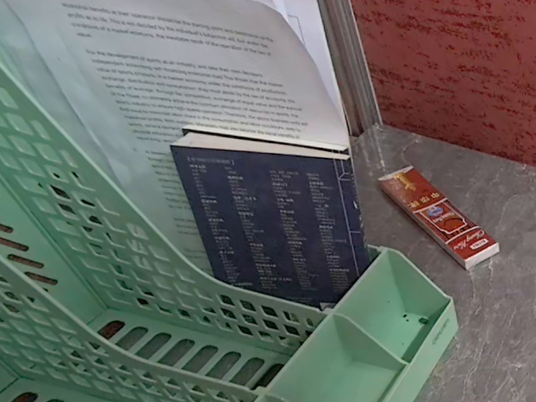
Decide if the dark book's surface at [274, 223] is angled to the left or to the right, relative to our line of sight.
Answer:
Left.
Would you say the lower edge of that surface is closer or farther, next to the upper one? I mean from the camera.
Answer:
Farther.
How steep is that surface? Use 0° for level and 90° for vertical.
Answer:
78 degrees.
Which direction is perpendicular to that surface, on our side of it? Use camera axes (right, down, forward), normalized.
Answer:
[-0.41, 0.46, -0.79]
